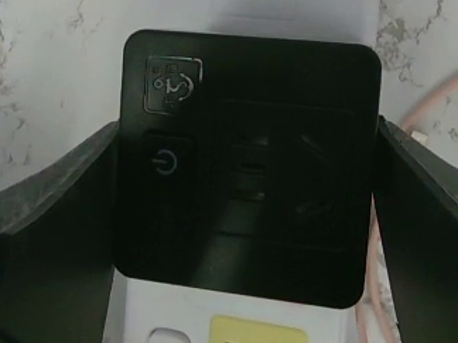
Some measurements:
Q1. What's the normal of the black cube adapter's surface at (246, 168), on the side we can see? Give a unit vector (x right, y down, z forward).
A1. x=-0.18, y=0.24, z=-0.95

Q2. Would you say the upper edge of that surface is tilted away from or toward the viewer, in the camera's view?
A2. Toward.

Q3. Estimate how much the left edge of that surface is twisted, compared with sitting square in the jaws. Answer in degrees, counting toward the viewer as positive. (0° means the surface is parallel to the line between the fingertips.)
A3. -8

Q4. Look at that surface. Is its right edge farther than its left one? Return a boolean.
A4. False

